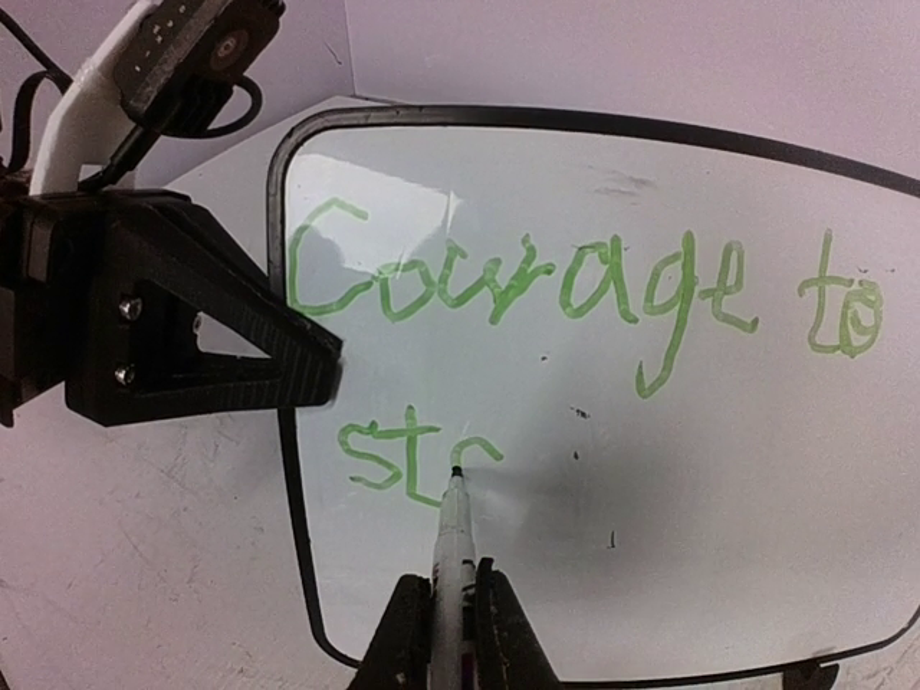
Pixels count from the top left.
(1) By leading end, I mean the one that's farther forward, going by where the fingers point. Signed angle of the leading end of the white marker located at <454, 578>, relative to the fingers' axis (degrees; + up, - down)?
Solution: -18
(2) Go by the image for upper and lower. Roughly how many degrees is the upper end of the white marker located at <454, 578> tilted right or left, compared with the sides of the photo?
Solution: 1 degree right
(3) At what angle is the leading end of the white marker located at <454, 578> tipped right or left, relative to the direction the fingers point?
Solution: 1 degree right
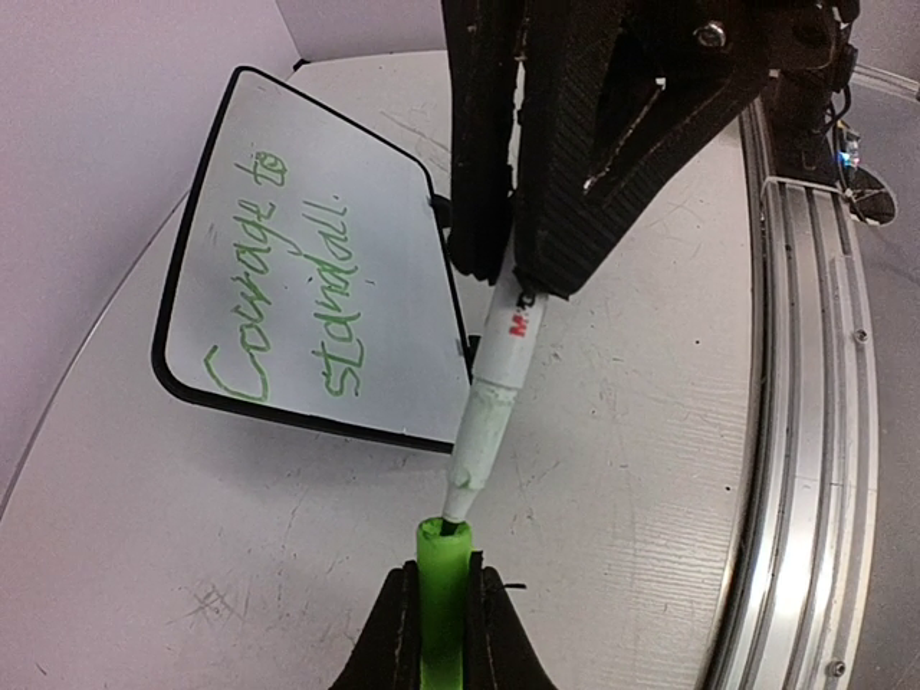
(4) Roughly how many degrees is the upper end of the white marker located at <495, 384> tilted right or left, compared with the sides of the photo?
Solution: 15 degrees right
